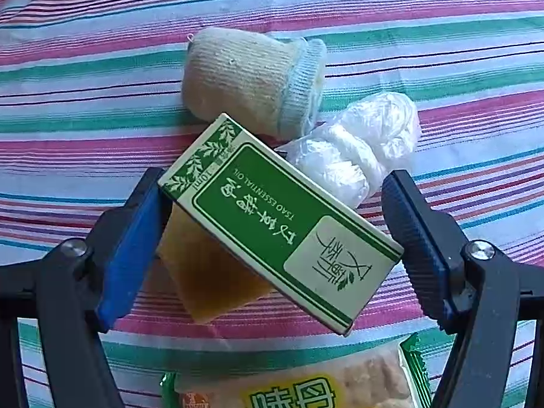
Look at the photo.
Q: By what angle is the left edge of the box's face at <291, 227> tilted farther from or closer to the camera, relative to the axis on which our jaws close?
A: 5° closer to the camera
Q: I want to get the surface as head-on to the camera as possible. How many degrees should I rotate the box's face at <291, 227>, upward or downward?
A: turn it 8° downward
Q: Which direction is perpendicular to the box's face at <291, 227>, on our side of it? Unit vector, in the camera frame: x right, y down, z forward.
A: [0.09, -0.20, -0.98]
